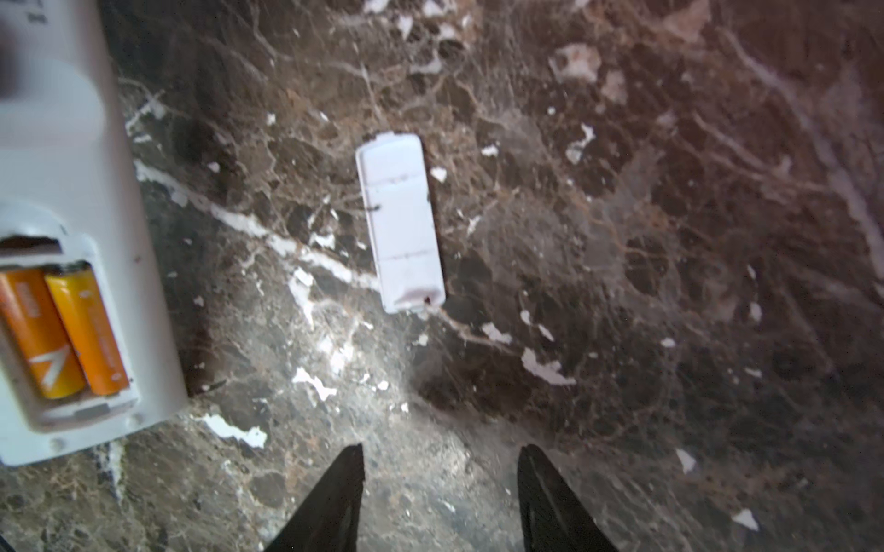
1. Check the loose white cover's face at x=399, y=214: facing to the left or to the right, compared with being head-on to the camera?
left
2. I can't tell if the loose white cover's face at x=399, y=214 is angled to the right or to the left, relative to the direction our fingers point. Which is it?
left
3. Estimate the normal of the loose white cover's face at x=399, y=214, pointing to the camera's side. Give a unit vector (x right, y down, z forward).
x=-0.13, y=0.08, z=-0.99
